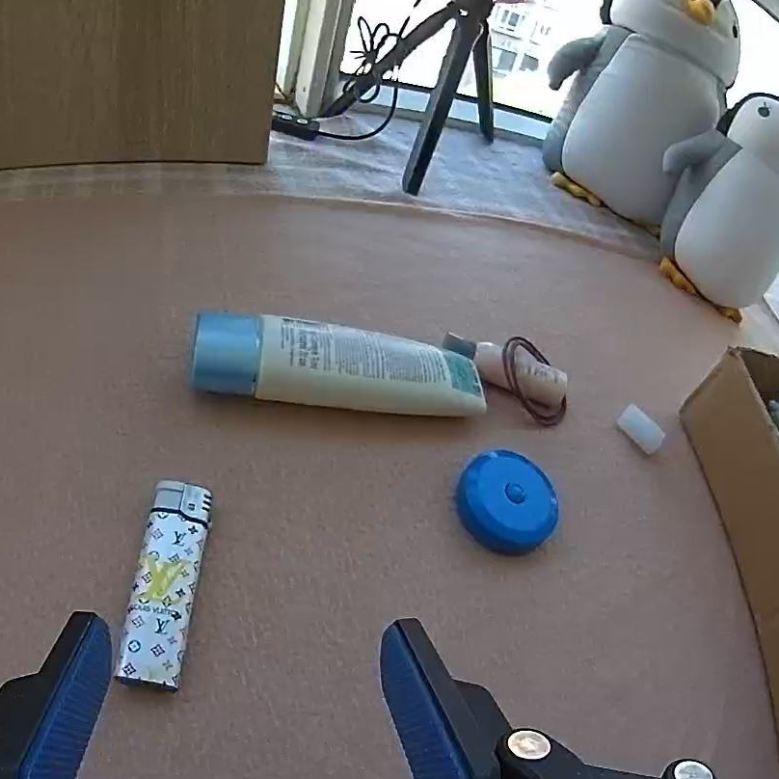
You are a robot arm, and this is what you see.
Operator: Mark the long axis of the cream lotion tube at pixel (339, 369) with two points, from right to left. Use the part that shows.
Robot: (488, 390) and (188, 352)
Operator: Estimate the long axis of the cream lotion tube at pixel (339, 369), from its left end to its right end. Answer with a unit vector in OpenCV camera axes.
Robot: (0.93, 0.11, 0.34)
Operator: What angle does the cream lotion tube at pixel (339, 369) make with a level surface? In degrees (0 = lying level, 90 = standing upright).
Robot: 2 deg.
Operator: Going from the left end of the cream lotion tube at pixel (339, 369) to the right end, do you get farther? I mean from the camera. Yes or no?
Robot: Yes.
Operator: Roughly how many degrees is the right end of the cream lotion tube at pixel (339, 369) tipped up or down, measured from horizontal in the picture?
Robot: Down by 7 deg.
